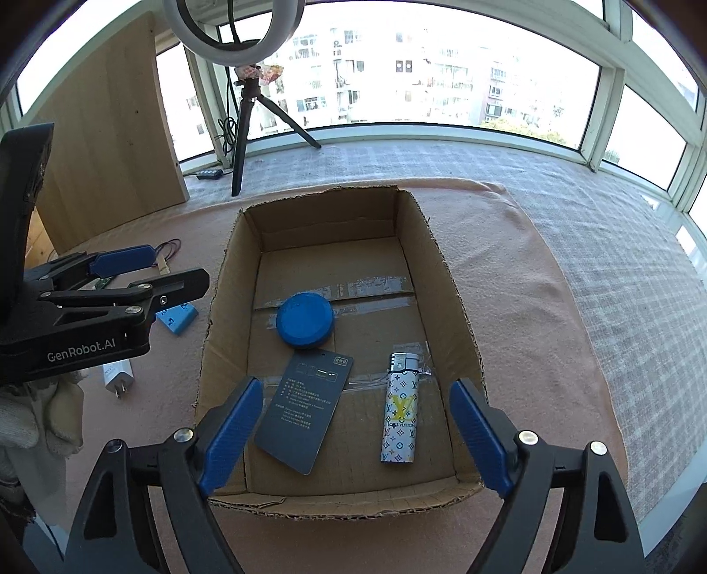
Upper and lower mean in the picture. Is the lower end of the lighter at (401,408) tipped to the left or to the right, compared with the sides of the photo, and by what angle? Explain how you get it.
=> Ends: lower (395,462); upper (405,353)
Result: Left by 5 degrees
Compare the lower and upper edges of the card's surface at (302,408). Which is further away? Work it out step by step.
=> Normal (right, down, forward): x=-0.05, y=-0.64, z=-0.77
Result: Upper
